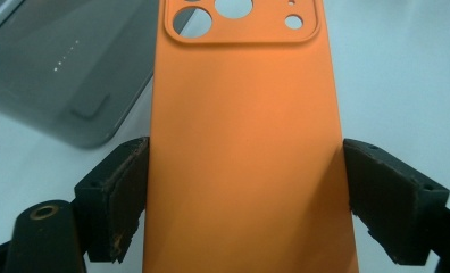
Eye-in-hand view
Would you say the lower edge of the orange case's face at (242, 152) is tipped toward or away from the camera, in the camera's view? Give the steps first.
Normal (right, down, forward): (0.01, -0.22, -0.97)
Result: toward
